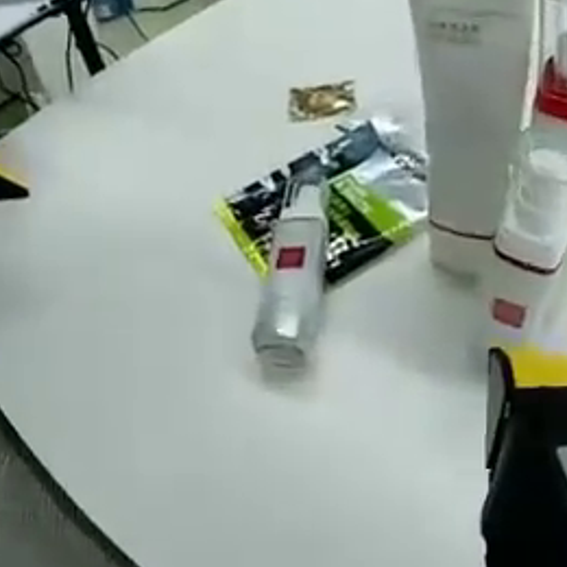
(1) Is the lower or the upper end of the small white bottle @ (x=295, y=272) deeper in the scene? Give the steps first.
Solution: Ends: upper (x=305, y=173); lower (x=282, y=369)
Axis, lower to upper (right, down, forward): x=0.11, y=-0.81, z=0.58
Result: upper
